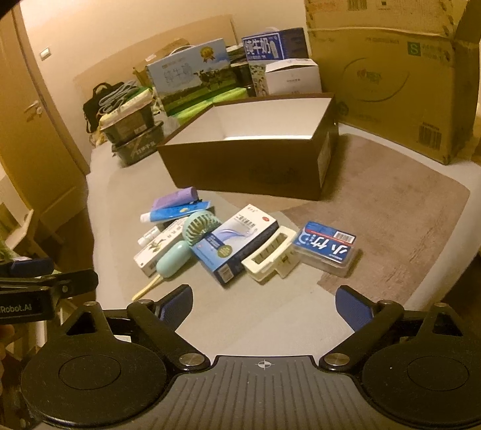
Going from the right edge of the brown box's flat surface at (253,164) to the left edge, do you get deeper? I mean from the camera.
Yes
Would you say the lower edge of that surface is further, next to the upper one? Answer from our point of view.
Yes
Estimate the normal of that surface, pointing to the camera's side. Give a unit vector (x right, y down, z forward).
[-0.42, 0.70, -0.57]
